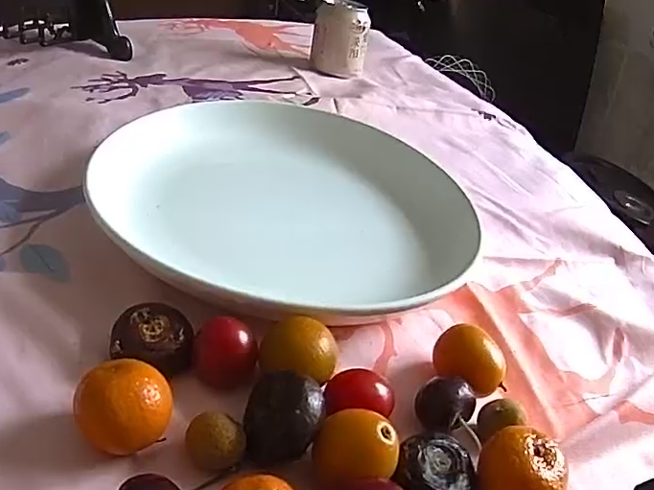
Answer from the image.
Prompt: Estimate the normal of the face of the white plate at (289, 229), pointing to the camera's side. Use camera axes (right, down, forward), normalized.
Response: (0.21, -0.80, -0.56)

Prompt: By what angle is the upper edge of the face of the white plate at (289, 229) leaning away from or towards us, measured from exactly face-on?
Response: 56° away

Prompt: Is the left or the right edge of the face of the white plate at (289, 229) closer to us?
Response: left

